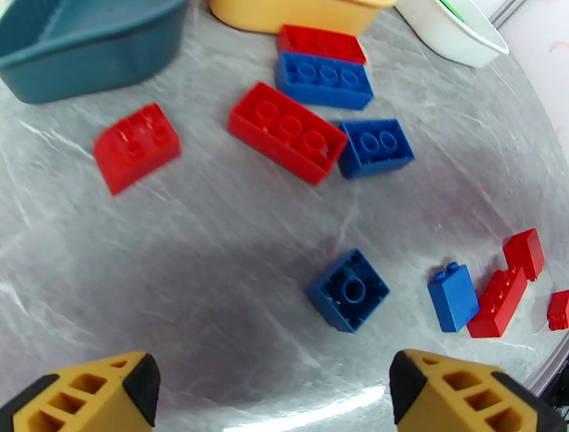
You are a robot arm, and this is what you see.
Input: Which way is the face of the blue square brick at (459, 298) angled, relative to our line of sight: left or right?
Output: Right.
